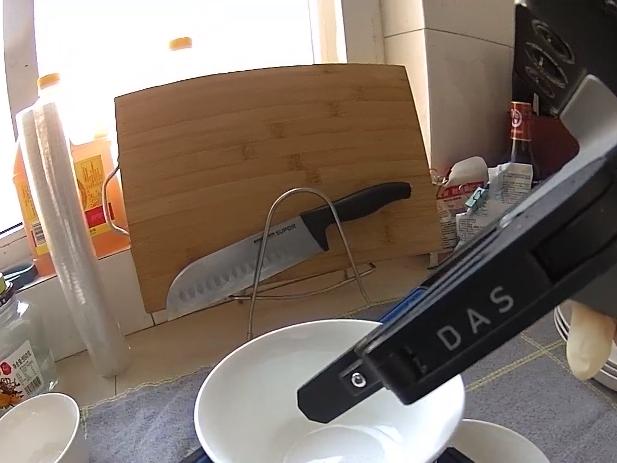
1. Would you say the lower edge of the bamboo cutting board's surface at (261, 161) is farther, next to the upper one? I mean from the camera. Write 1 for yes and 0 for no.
0
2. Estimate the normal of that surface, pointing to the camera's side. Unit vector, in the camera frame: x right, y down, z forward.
[0.23, -0.11, -0.97]
